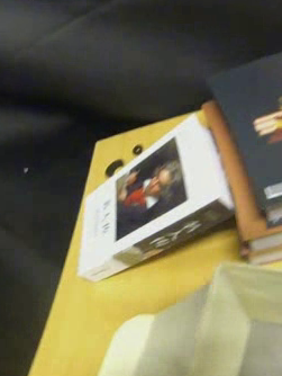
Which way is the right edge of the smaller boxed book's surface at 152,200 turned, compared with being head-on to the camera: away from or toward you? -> Toward me.
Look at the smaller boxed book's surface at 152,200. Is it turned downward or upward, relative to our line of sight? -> Upward.
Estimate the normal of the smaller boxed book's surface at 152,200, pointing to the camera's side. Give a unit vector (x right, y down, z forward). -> [-0.75, -0.43, -0.51]
